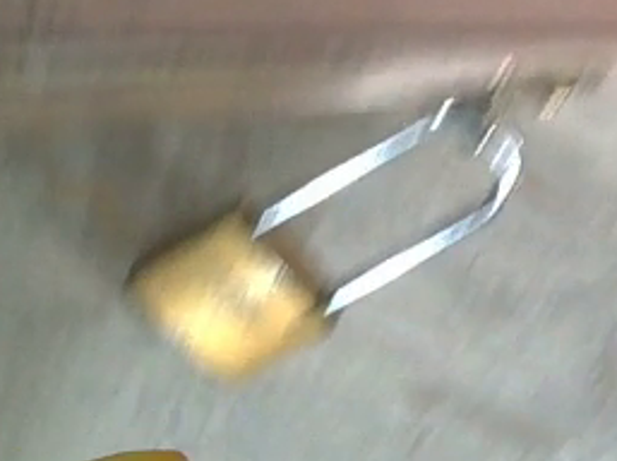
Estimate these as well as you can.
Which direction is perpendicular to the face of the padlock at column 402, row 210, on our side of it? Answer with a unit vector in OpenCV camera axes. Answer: x=0.38, y=-0.03, z=-0.93
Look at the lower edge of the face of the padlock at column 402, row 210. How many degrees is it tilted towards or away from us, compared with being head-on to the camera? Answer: 3° towards
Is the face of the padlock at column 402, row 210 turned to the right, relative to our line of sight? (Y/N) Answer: Y
